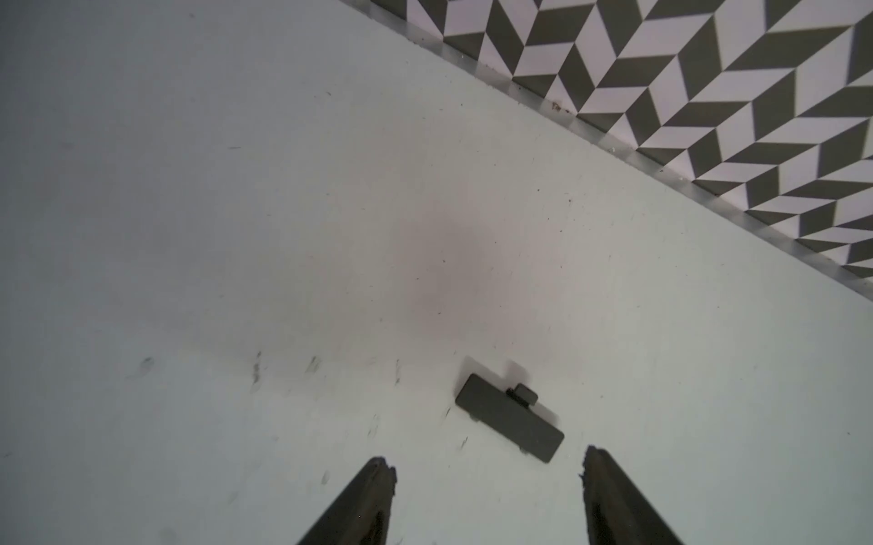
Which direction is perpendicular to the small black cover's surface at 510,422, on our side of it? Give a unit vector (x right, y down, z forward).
x=0.18, y=-0.20, z=-0.96
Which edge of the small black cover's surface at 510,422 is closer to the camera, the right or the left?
Left.
